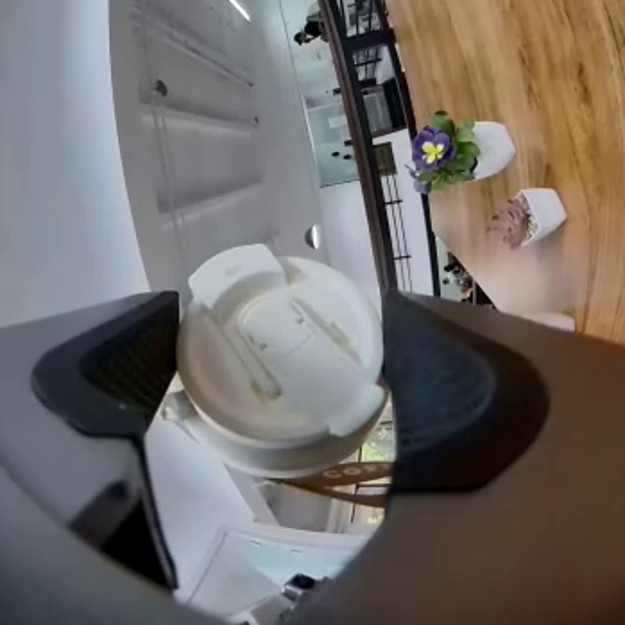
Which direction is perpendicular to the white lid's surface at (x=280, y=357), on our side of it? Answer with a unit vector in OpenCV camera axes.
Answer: (0.07, -0.01, -1.00)
